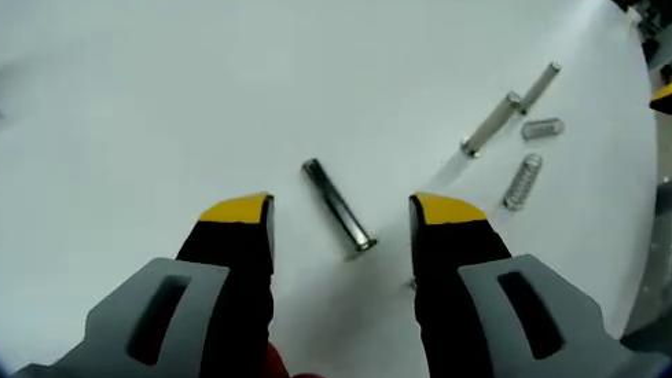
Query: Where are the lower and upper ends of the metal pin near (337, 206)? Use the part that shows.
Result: (367, 249) and (308, 161)
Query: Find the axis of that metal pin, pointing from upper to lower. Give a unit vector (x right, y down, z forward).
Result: [0.53, 0.82, -0.22]
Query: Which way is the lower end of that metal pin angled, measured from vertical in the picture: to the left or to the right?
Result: to the right
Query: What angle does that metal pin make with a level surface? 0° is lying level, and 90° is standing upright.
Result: 1°
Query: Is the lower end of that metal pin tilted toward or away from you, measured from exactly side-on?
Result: toward me
